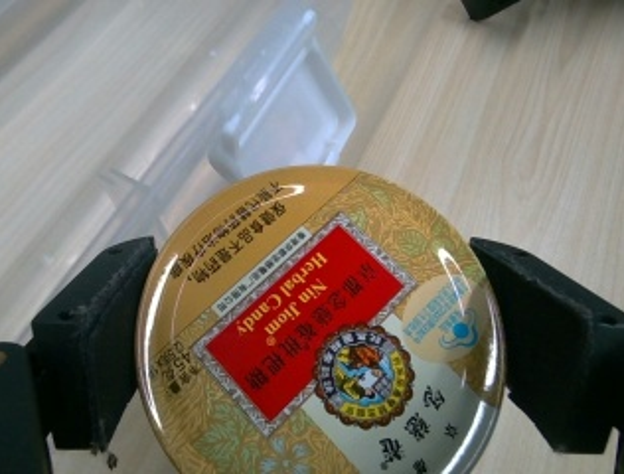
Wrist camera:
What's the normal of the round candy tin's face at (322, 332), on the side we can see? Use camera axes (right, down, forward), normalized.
[0.10, -0.30, -0.95]
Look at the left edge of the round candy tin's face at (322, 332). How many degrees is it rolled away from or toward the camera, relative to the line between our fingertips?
0 degrees
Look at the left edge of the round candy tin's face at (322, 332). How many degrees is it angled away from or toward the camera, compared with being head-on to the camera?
toward by 7 degrees
